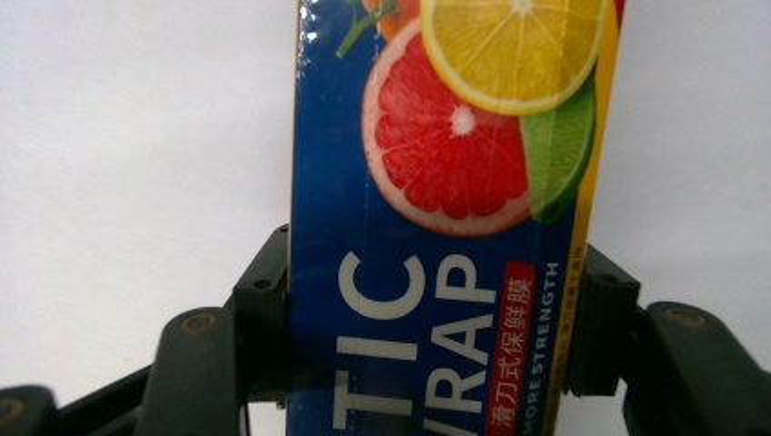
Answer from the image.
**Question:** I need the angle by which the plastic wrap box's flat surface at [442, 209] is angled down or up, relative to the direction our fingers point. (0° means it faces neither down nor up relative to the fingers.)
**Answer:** 7° up

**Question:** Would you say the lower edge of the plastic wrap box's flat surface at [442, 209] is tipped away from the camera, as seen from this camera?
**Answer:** yep

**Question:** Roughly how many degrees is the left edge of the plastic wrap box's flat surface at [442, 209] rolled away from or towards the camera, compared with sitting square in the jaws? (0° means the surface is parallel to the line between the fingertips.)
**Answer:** 6° away

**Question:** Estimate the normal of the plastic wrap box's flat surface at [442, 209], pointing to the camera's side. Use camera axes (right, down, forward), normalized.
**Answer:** (-0.09, 0.19, -0.98)

